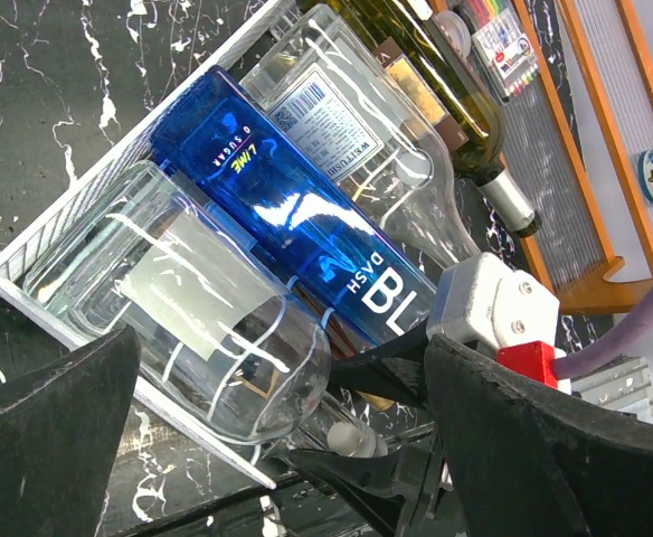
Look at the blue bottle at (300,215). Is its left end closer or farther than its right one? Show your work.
Ends: left (179,97); right (416,328)
Axis, right to left (right, down, forward): [-0.67, -0.64, -0.36]
Result: closer

